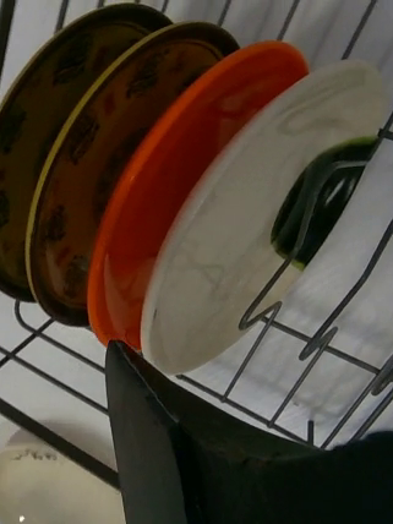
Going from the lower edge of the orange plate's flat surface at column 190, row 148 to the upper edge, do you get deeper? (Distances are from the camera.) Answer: No
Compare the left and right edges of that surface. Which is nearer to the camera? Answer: Left
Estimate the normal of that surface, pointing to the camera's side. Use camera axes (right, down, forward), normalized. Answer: [0.77, 0.41, -0.49]
